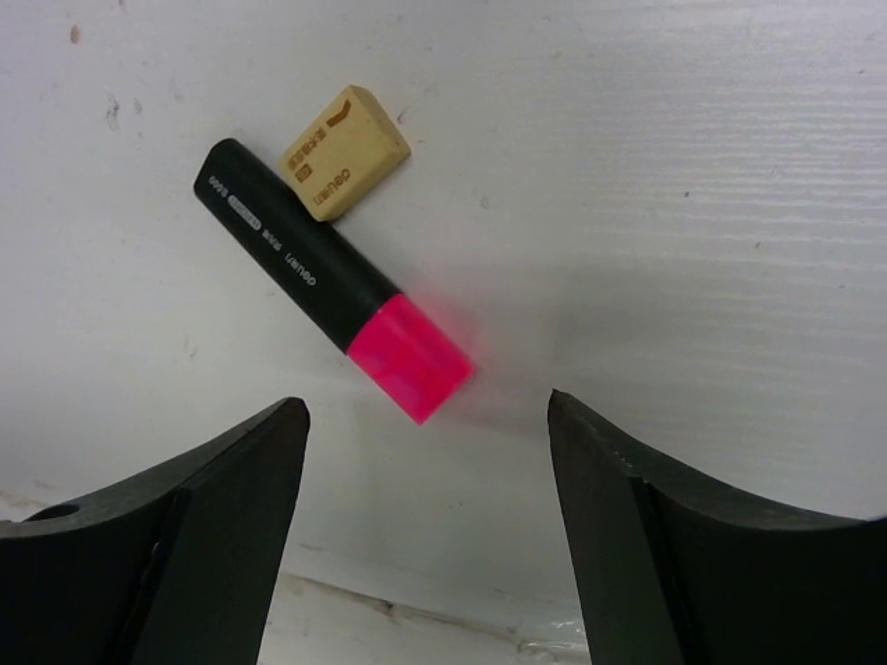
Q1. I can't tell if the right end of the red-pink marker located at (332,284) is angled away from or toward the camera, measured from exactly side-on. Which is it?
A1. Toward the camera.

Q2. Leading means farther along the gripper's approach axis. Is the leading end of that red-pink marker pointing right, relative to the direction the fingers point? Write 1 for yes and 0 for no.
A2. 0

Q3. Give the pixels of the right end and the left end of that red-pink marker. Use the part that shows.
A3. (448,398) and (203,157)

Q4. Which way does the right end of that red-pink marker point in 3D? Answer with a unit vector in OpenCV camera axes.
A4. [0.72, 0.69, -0.11]

